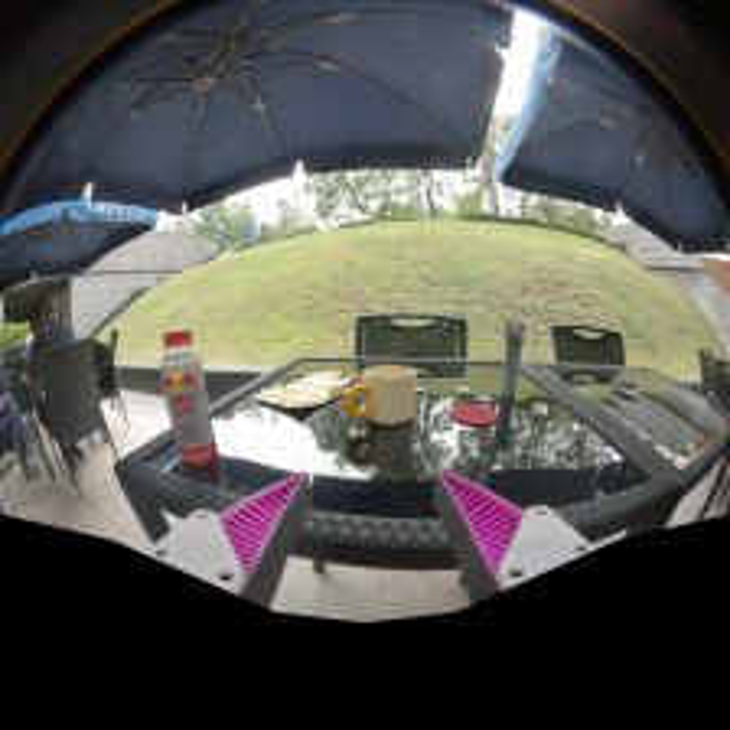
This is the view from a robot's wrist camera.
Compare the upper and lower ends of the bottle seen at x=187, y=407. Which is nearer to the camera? upper
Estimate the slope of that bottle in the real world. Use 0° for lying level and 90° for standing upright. 88 degrees
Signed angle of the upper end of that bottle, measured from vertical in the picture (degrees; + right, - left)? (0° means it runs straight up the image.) -11
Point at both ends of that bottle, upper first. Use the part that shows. x=177, y=330 and x=207, y=482
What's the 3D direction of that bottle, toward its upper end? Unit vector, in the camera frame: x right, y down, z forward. (-0.03, -0.98, -0.20)
